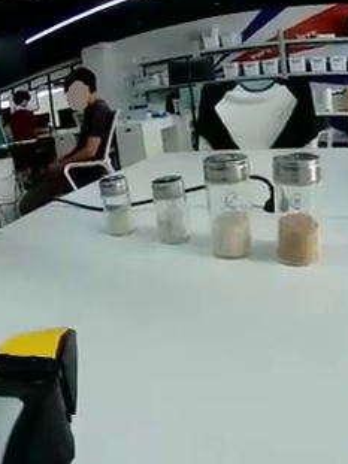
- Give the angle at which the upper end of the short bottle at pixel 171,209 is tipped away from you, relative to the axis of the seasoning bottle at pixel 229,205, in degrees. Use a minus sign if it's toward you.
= 0
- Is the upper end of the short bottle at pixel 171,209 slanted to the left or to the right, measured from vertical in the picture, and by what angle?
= Left by 7°.
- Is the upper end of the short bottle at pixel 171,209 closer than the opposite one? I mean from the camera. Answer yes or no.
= Yes.
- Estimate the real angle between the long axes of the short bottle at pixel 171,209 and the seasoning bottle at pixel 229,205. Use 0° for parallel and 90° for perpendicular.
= 0°.
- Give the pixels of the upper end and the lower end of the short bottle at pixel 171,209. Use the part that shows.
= 167,175 and 176,244
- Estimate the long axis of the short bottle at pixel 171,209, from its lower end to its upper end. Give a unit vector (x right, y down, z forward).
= (-0.12, -0.92, -0.37)
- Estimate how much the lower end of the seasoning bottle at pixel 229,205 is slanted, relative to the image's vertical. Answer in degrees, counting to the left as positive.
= -4
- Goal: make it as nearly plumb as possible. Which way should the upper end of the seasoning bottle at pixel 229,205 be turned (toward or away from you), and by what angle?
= Turn it toward me by 2°.
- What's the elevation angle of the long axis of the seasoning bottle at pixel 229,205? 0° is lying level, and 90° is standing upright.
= 88°.
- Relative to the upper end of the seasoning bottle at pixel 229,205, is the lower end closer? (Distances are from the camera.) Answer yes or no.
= No.
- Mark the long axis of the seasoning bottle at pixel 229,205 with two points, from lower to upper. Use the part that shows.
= 233,258 and 224,152
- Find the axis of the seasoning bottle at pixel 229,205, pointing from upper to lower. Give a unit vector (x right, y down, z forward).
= (0.13, 0.92, 0.37)
